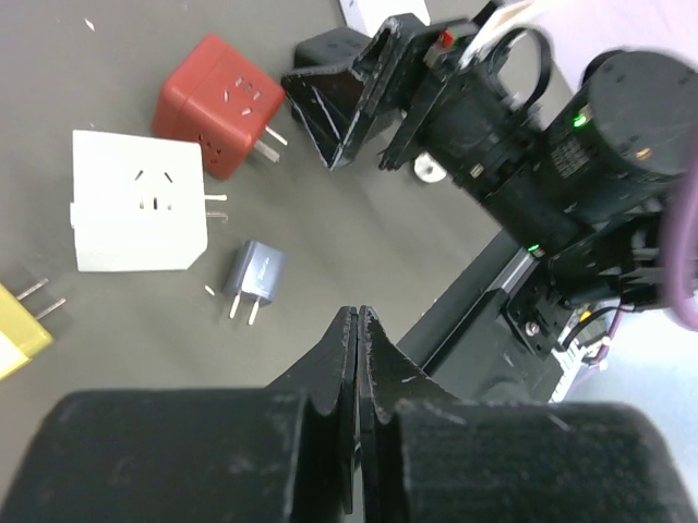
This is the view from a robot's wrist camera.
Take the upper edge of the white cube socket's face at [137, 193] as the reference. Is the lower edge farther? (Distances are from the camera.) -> no
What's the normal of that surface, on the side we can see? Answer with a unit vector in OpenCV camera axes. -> (0.49, -0.21, -0.84)
